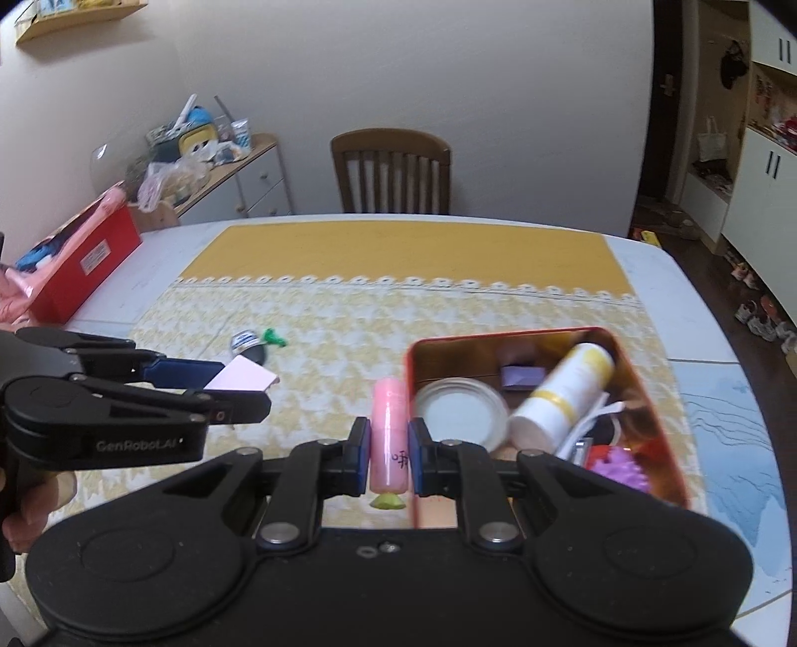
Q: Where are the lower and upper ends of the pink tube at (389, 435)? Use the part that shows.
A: (387, 494) and (391, 377)
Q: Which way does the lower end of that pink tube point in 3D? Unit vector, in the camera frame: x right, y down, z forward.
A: [-0.01, 0.60, -0.80]
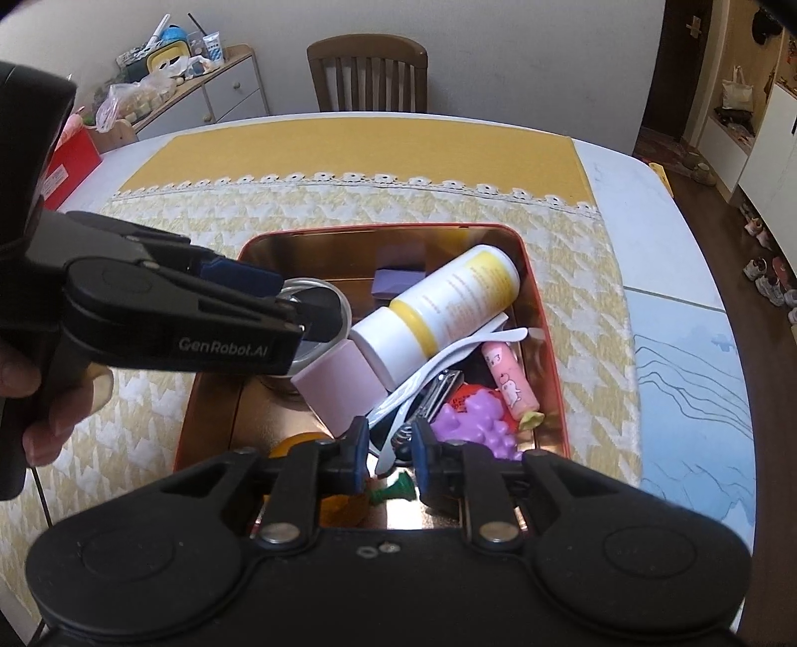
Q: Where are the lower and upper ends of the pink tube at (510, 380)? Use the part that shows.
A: (530, 420) and (489, 340)
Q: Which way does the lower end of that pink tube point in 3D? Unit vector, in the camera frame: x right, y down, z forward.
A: [0.23, 0.67, -0.70]
